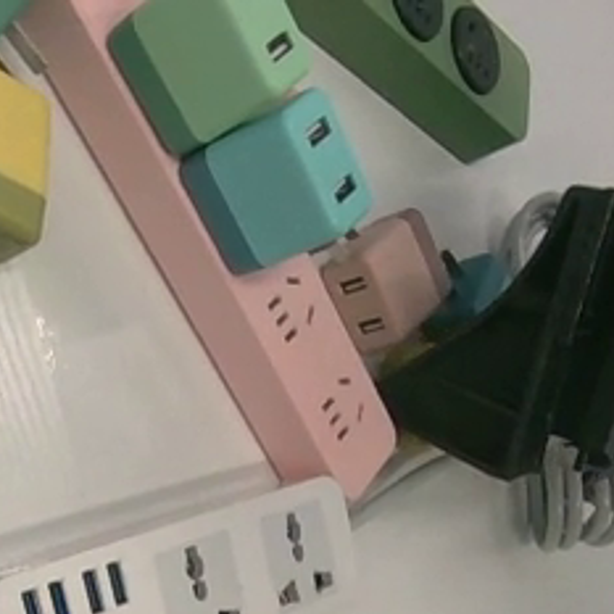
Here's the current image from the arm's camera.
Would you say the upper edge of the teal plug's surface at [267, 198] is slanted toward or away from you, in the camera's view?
toward
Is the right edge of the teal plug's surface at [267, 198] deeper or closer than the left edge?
closer
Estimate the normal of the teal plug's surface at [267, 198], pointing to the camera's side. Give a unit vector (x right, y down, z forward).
x=-0.42, y=0.45, z=-0.79
